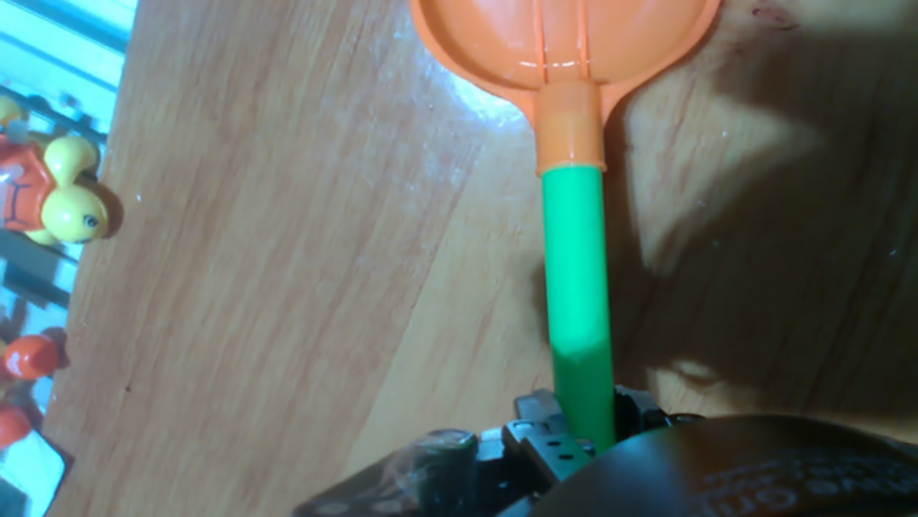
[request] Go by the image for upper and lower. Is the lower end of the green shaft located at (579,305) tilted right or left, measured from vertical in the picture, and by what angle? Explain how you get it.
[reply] Ends: lower (589,450); upper (570,166)
Result: Right by 4°
